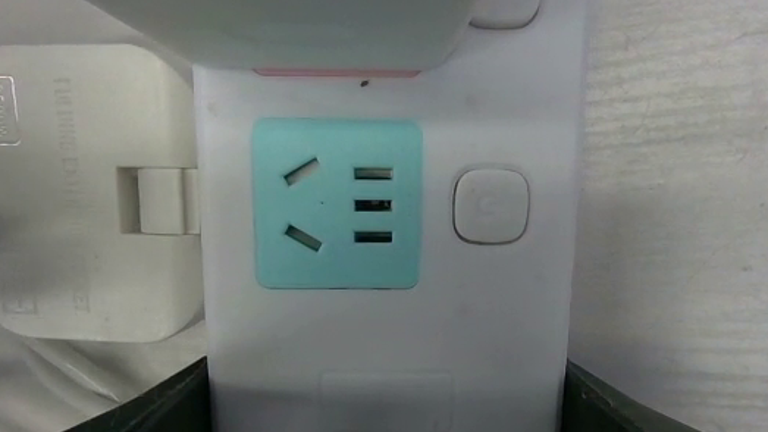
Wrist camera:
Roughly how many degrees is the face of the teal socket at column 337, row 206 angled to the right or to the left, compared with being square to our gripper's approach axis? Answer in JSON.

{"direction": "right", "degrees": 1}

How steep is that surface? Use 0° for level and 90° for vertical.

18 degrees

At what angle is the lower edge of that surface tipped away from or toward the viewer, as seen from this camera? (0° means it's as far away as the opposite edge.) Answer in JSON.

{"direction": "away", "degrees": 4}

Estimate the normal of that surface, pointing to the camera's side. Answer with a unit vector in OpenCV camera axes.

[0.00, 0.09, -1.00]

